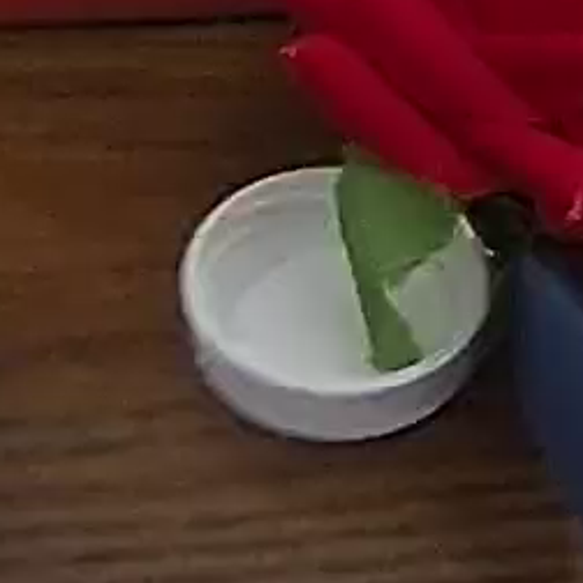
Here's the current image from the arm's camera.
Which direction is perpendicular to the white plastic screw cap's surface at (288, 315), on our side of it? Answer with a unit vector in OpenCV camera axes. x=0.11, y=-0.54, z=-0.83
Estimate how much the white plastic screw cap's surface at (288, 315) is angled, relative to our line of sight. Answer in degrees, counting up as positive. 32
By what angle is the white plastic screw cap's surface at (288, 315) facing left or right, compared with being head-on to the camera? 8° right.
